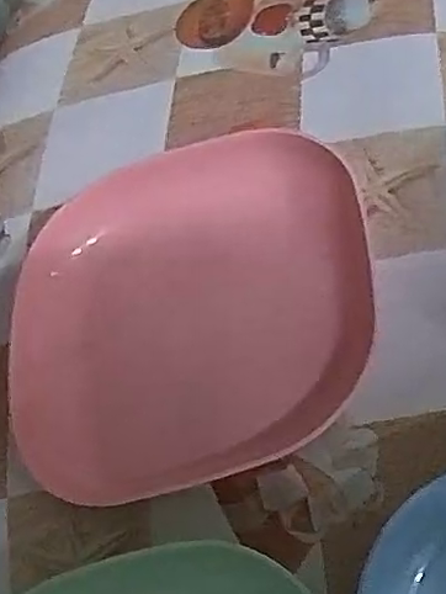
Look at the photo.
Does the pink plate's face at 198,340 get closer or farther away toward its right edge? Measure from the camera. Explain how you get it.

Normal (right, down, forward): x=-0.28, y=-0.47, z=-0.84
Result: Closer

